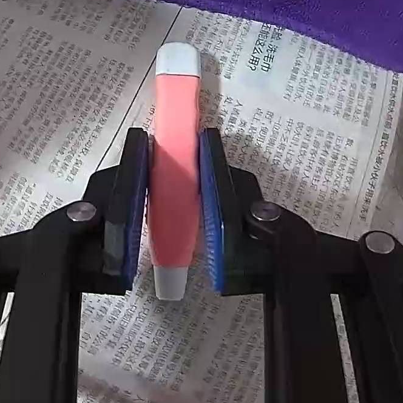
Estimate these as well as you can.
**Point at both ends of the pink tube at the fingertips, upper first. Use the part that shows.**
(178, 42) and (171, 300)

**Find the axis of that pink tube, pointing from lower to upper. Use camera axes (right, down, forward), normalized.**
x=0.01, y=-1.00, z=0.08

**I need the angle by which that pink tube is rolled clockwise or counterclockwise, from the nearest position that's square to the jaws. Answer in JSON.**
{"direction": "clockwise", "degrees": 2}

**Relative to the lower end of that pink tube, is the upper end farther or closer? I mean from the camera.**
Farther

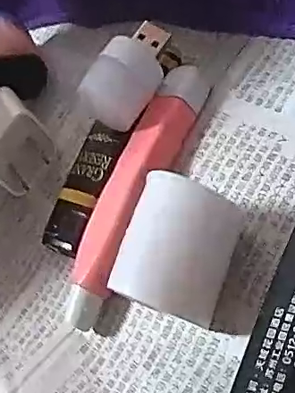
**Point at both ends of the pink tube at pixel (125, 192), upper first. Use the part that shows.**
(197, 68) and (68, 323)

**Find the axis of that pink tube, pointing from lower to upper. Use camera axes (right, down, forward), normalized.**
x=0.47, y=-0.86, z=0.20

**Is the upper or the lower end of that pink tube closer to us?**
Lower

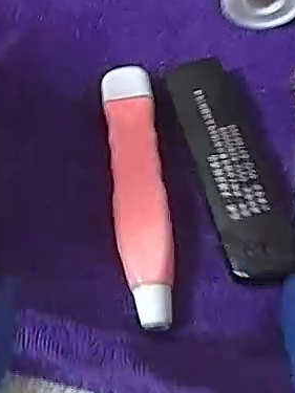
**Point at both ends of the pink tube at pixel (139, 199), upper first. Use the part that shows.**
(123, 67) and (156, 330)

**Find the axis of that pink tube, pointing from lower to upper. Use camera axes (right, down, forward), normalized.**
x=-0.12, y=-0.90, z=0.43

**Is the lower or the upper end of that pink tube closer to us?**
Lower

